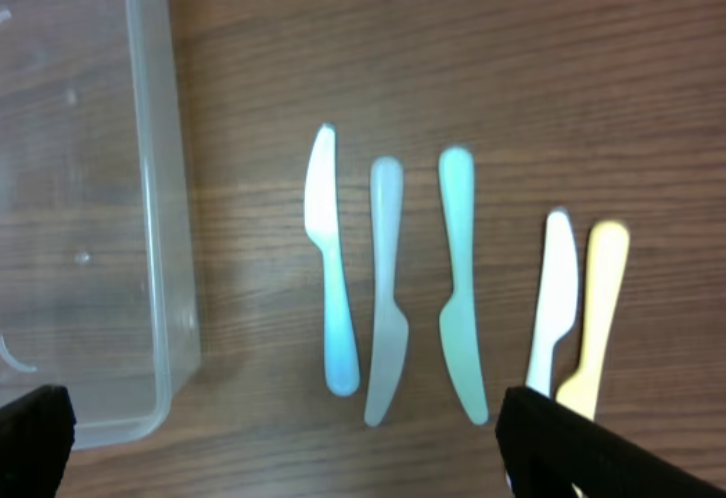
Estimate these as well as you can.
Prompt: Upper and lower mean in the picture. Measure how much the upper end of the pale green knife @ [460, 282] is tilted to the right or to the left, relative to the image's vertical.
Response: 1 degree left

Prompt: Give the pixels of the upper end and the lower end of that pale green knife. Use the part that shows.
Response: [457, 147] and [463, 422]

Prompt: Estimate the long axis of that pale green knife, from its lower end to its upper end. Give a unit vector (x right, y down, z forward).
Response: (-0.01, -1.00, 0.04)

